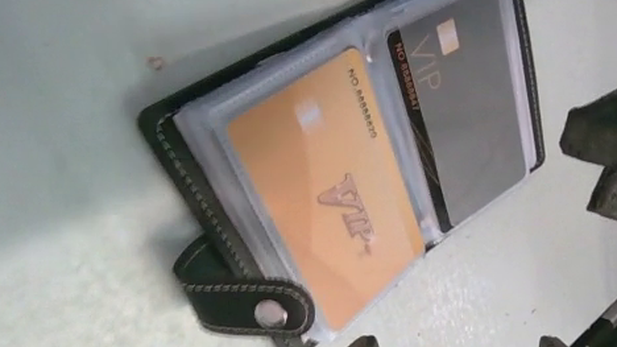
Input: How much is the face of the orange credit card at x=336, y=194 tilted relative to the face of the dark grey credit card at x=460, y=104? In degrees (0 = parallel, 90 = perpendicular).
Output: 4°.
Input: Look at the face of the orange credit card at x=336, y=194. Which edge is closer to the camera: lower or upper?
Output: Upper.
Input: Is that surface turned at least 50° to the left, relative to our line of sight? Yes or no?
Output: No.
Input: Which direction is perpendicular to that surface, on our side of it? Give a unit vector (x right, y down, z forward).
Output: (0.54, 0.17, -0.82)
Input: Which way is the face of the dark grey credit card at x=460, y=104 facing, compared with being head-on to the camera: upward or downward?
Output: Down.
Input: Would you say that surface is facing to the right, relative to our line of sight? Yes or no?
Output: Yes.
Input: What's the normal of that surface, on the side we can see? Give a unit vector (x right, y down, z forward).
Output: (0.49, 0.21, -0.85)
